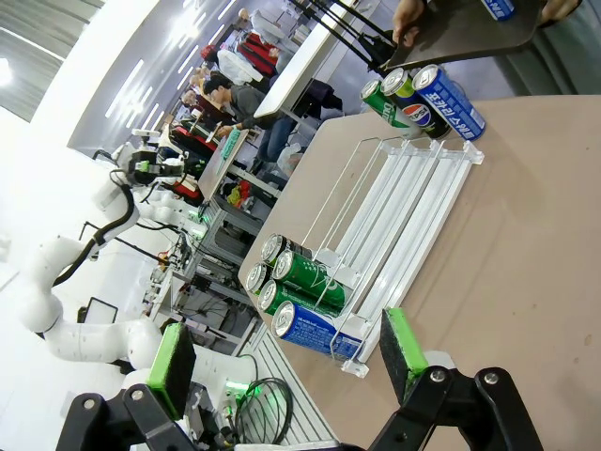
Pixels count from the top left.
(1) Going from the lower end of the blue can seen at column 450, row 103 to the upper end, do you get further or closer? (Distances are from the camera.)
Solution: closer
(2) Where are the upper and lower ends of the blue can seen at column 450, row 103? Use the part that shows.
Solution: column 419, row 71 and column 480, row 136
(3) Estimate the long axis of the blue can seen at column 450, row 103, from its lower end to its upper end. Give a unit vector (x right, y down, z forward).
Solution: x=-0.79, y=-0.49, z=-0.36
